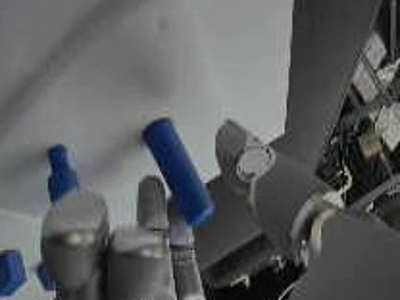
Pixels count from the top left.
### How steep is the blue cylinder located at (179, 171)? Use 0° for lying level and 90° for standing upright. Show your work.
Ends: upper (154, 120); lower (203, 221)
Axis, lower to upper (right, down, forward): (-0.49, -0.73, 0.47)
Up: (0.44, 0.78, -0.45)
Result: 86°

